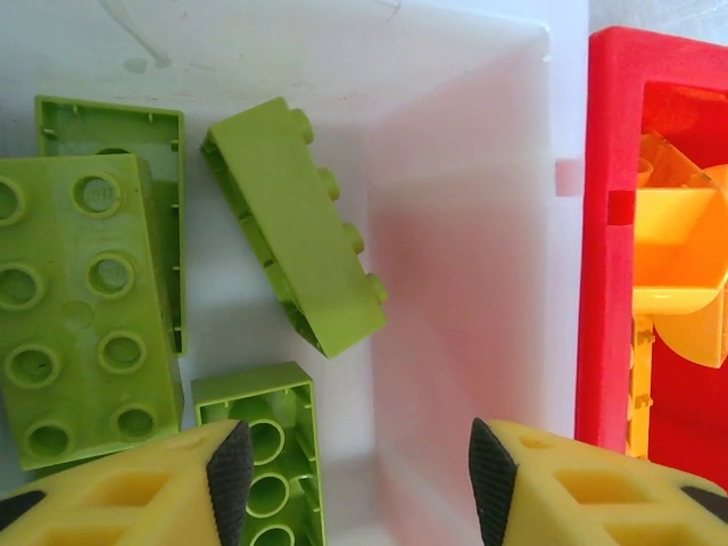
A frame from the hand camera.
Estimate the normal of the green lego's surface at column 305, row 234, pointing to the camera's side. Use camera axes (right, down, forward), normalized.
x=0.39, y=0.09, z=-0.92
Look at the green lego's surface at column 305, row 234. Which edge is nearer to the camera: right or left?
The left edge
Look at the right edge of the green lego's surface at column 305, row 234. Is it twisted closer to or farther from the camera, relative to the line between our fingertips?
Farther from the camera
